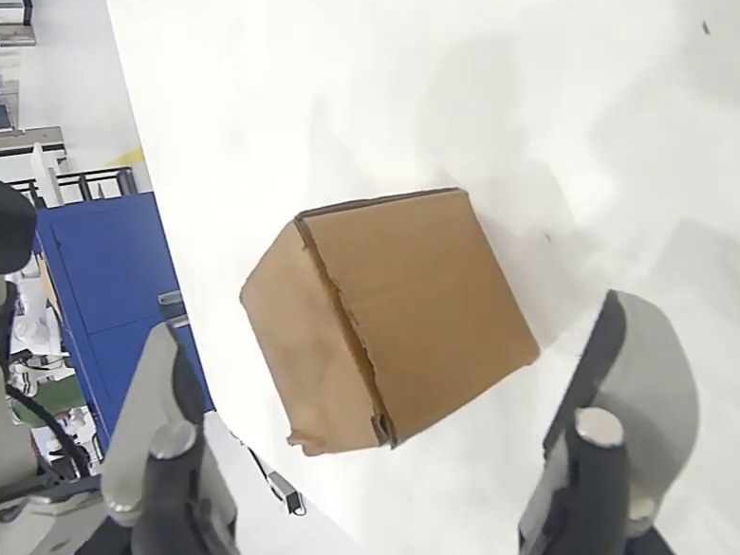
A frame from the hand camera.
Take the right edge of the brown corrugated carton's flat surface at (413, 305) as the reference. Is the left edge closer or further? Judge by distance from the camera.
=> Closer.
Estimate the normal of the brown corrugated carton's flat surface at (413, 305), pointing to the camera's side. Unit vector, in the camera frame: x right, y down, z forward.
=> x=0.47, y=-0.31, z=-0.82
